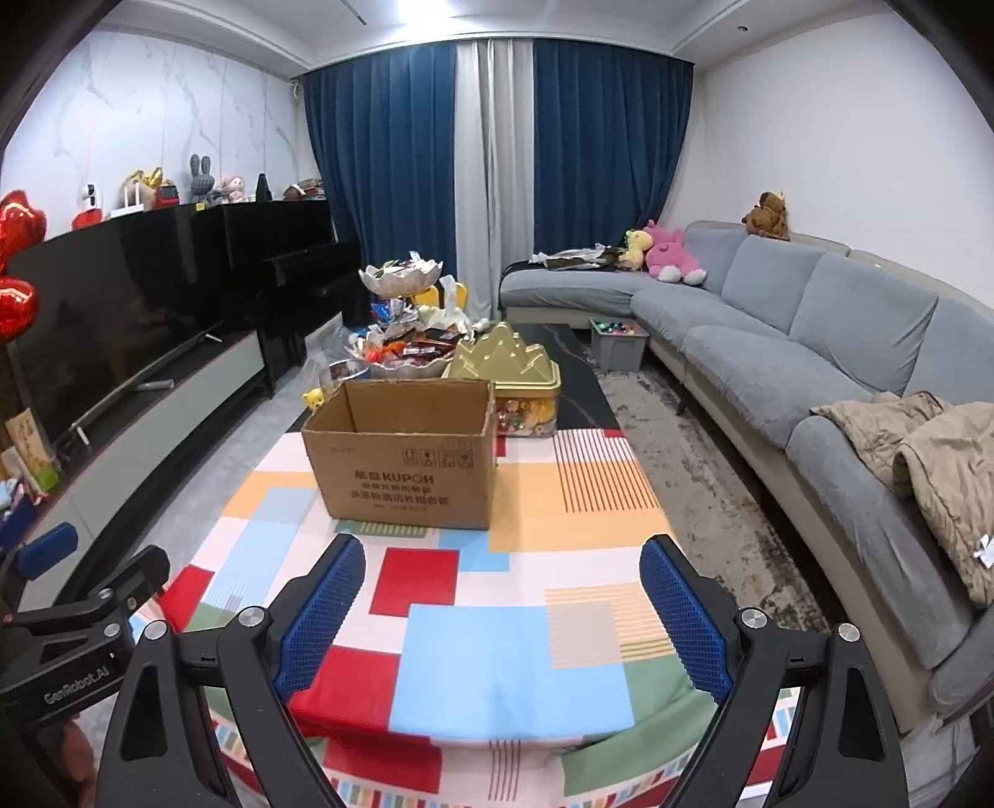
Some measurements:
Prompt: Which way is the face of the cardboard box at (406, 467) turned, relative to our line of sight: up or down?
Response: Down.

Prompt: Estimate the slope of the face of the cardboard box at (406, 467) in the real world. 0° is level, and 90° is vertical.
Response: 90°.

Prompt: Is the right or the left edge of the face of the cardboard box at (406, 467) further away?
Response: The left edge.

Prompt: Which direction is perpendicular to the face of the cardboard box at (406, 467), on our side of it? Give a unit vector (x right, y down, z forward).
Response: x=-0.08, y=0.46, z=-0.88

